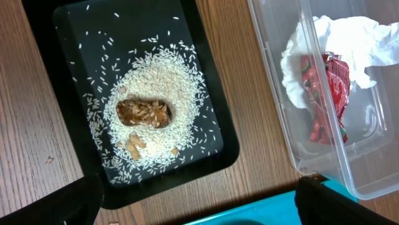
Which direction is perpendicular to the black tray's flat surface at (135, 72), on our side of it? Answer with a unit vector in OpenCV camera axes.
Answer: x=0.17, y=0.01, z=-0.99
